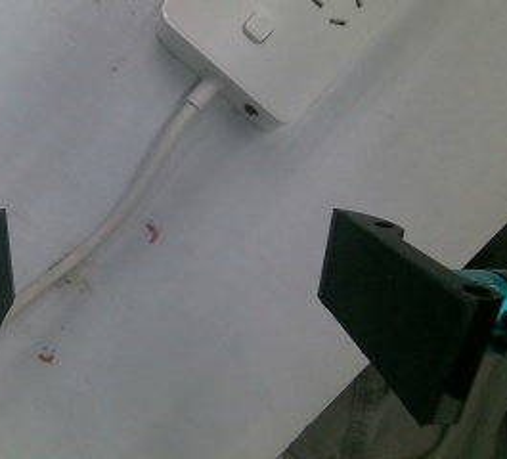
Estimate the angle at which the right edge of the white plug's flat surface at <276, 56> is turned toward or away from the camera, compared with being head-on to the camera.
18° away

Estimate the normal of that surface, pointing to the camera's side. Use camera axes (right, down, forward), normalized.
[0.27, 0.08, -0.96]

